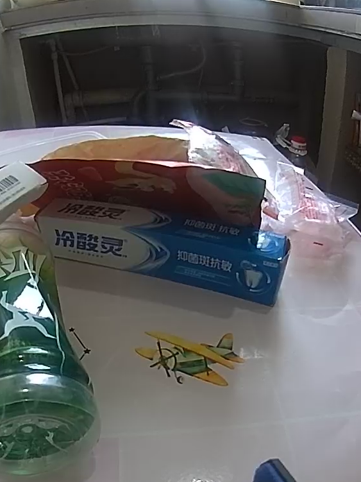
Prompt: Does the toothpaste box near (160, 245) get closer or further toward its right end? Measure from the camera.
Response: closer

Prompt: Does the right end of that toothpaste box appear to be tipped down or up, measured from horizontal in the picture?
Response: down

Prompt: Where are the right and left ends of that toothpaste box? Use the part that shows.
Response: (283, 276) and (35, 223)

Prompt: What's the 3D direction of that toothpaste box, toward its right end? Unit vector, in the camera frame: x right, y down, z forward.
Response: x=0.96, y=0.20, z=-0.21

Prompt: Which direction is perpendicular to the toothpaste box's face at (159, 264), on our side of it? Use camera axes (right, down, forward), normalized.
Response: x=-0.28, y=0.49, z=-0.83

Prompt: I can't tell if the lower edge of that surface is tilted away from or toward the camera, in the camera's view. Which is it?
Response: away

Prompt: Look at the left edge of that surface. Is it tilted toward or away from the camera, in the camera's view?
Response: away

